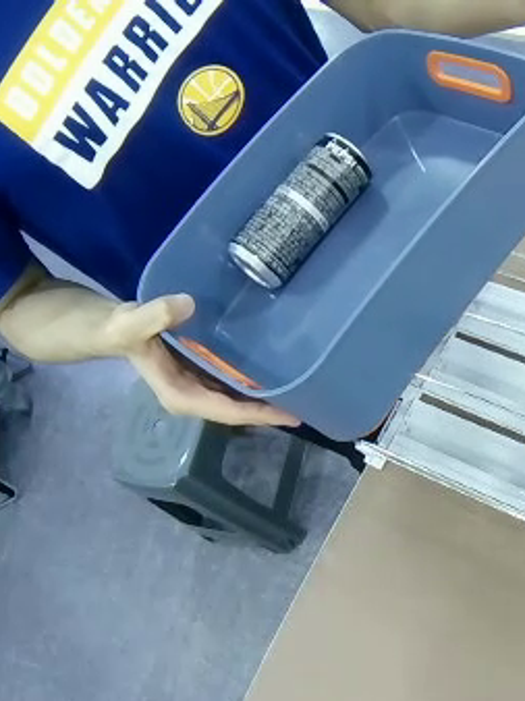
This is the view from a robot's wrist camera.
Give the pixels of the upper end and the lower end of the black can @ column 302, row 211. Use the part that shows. column 355, row 146 and column 250, row 278
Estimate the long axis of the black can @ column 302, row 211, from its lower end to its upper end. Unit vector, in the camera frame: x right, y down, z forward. [0.58, -0.82, -0.03]
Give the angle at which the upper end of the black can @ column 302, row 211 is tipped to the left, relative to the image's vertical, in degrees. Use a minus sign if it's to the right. -38
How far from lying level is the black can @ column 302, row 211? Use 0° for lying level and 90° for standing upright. 4°.
